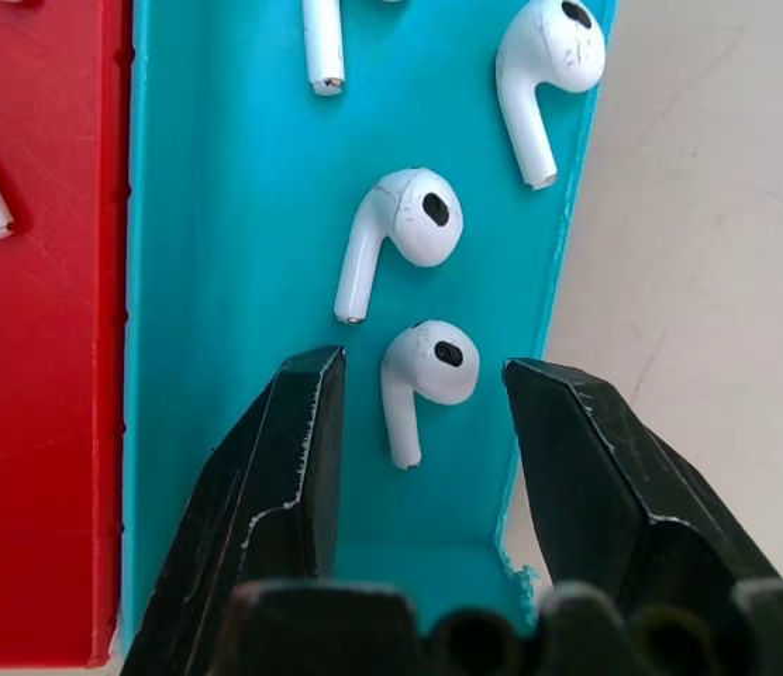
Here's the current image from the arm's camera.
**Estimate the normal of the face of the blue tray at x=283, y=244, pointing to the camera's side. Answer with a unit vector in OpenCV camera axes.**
[0.16, 0.24, -0.96]

